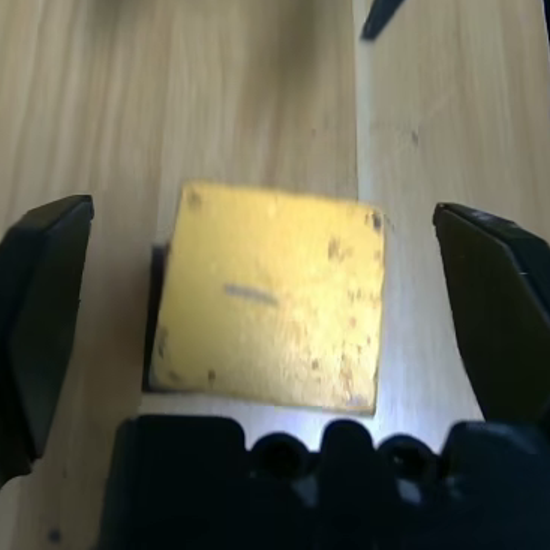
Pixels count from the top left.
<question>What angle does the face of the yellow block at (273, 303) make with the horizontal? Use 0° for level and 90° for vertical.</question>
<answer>1°</answer>
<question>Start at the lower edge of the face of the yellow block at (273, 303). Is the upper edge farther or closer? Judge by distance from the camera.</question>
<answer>Farther</answer>
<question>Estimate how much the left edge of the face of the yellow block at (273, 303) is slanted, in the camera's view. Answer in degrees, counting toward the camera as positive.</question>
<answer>7</answer>
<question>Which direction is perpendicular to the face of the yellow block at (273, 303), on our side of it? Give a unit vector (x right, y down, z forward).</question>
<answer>[0.12, -0.21, -0.97]</answer>
